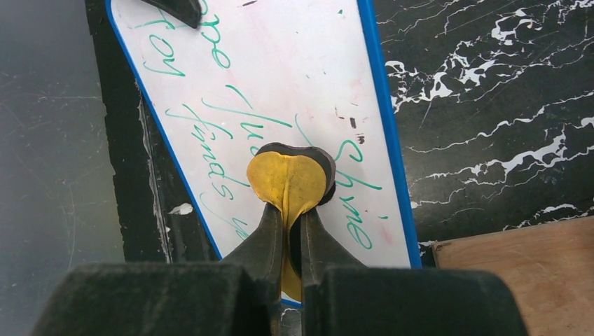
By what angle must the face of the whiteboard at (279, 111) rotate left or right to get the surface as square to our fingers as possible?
turn it 33° right
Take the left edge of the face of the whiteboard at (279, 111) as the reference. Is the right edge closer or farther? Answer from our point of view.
closer
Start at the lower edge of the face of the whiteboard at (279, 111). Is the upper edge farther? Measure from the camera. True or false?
false
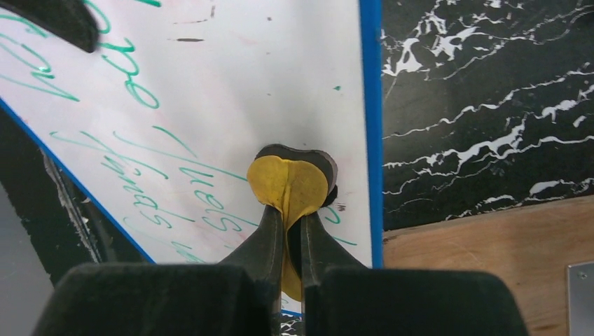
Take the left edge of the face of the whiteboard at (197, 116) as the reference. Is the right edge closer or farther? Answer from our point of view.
closer
